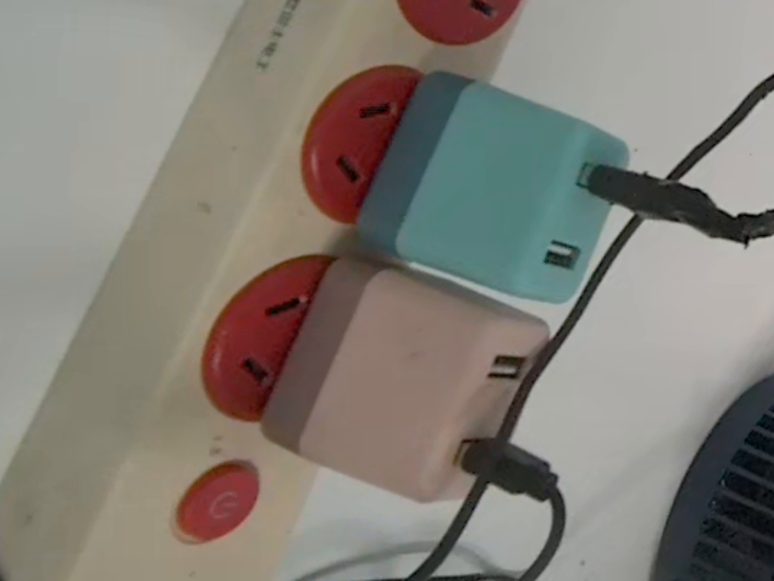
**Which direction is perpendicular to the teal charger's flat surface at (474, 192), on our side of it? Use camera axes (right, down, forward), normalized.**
x=-0.59, y=-0.12, z=-0.80

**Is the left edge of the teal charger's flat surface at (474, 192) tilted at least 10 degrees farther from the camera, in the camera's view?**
Yes

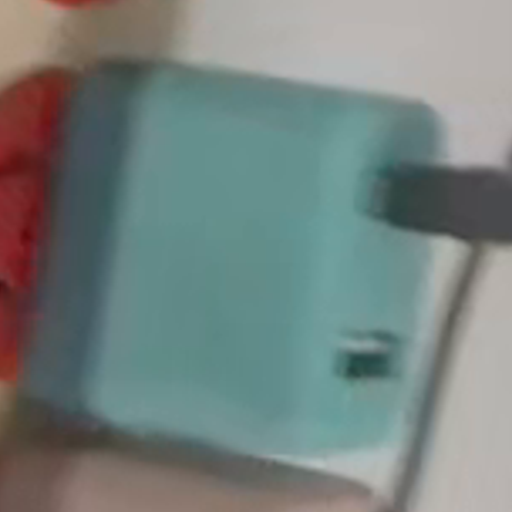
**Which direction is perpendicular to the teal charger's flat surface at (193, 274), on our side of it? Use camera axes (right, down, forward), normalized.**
x=-0.56, y=0.02, z=-0.83

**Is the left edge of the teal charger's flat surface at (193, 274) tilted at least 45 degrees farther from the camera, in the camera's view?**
No

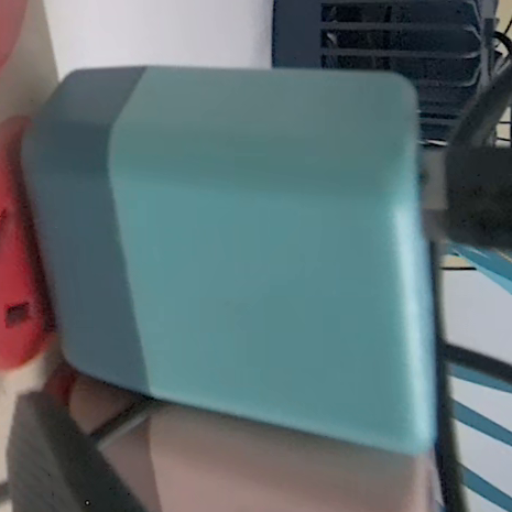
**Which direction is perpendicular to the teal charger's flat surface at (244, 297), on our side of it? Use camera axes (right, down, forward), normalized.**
x=-0.15, y=0.60, z=-0.79

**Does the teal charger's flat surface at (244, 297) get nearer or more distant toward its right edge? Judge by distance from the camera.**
Nearer

